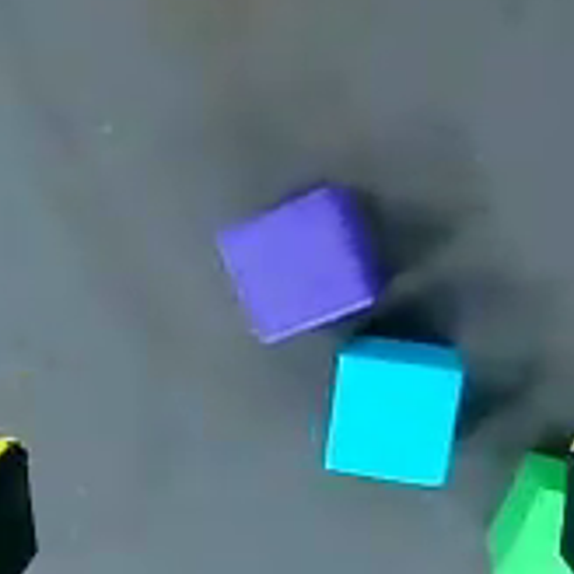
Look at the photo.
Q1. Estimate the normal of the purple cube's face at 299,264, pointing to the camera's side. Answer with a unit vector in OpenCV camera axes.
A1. x=-0.19, y=0.13, z=-0.97

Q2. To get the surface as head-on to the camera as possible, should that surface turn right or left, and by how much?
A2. Turn it 10 degrees right.

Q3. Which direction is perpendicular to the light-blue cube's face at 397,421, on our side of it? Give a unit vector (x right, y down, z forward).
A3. x=-0.21, y=0.12, z=-0.97

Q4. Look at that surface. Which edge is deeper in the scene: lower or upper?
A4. Lower.

